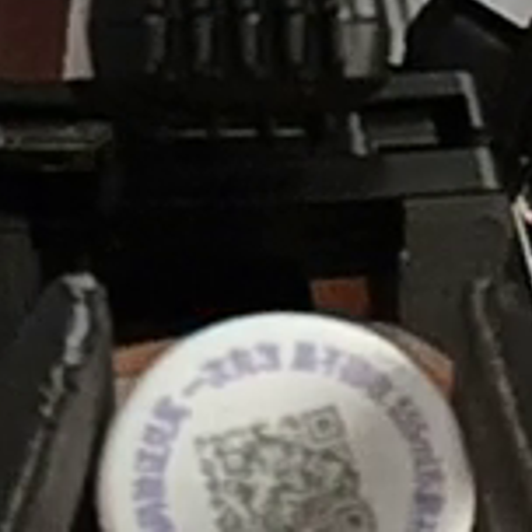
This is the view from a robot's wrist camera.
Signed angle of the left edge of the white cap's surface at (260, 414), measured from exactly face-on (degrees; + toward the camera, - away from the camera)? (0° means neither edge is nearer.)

8

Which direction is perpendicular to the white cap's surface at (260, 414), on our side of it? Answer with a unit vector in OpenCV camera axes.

x=0.15, y=-0.18, z=-0.97

